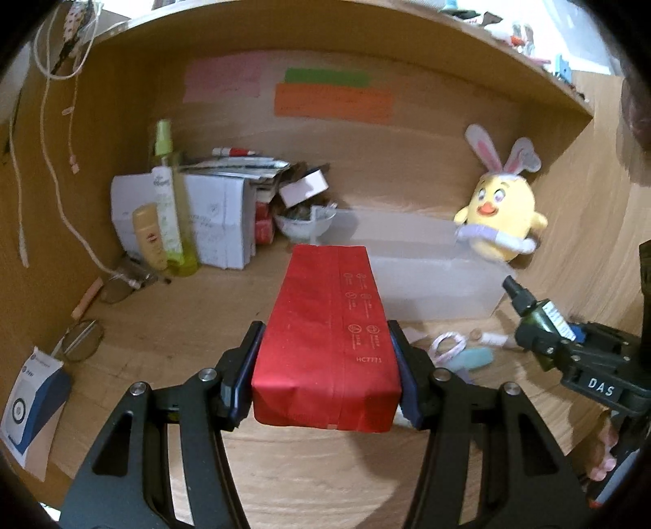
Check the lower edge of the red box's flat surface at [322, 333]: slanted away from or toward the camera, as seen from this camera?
Toward
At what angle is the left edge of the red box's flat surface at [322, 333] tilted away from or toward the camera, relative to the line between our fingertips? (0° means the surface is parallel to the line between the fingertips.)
2 deg toward
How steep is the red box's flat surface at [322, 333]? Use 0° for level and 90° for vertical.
5 deg
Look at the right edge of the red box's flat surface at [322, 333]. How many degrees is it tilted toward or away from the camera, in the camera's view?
4 deg away
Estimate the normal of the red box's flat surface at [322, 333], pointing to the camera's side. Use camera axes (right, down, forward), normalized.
(0.05, -0.89, -0.46)
